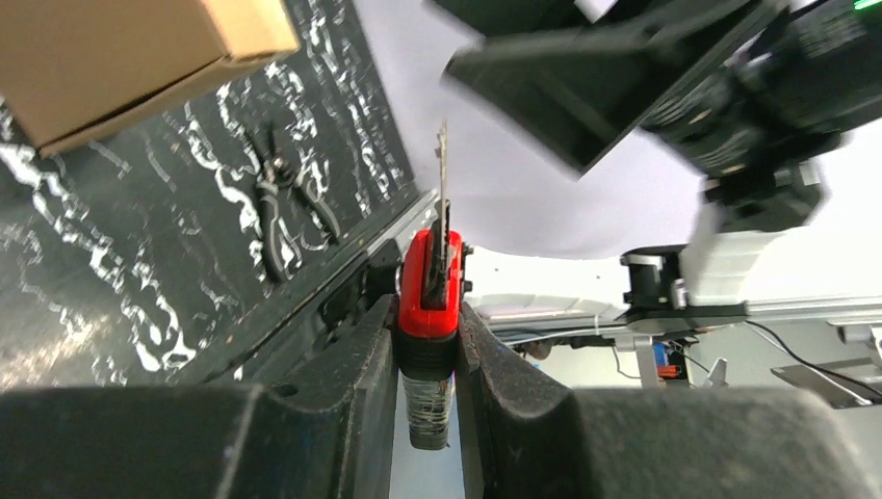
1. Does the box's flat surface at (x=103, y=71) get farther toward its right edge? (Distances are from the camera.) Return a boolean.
False
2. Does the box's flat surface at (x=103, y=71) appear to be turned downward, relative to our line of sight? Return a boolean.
True
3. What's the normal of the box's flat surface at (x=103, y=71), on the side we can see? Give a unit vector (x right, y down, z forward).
[-0.29, 0.49, -0.82]
